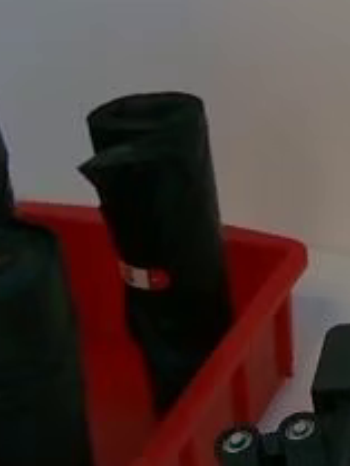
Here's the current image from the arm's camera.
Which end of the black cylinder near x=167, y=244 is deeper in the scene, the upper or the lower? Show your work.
Ends: upper x=138, y=94; lower x=197, y=397
Axis, lower to upper (right, down, forward): (-0.18, -0.84, -0.51)
Result: the lower end
